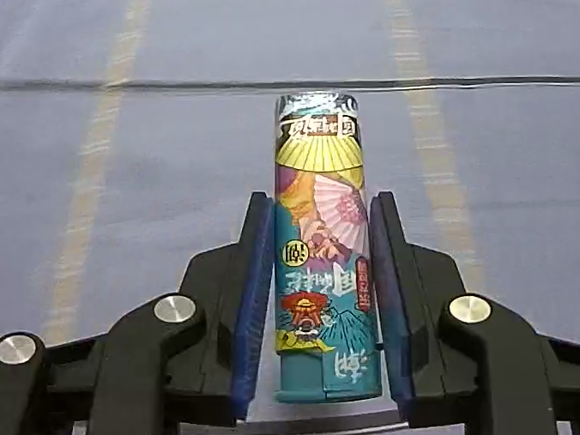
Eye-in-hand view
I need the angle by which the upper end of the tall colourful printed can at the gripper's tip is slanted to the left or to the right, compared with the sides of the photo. 3° to the left.
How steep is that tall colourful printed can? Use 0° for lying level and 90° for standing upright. 10°.
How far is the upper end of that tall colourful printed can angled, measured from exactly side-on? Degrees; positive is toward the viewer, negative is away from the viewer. -19
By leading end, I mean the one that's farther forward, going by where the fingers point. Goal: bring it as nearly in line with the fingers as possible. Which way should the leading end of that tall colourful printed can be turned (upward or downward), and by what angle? Turn it 38° downward.
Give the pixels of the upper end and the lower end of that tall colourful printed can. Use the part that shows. [314, 93] and [333, 403]
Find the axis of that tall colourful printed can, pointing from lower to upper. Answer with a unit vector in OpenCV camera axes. [-0.03, -0.93, 0.36]
